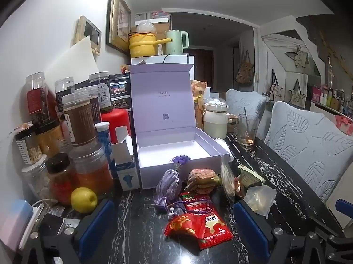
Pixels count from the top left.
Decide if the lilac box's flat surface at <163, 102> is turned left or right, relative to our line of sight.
Right.
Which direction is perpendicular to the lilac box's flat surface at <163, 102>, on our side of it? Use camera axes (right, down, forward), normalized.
x=0.26, y=-0.02, z=-0.96
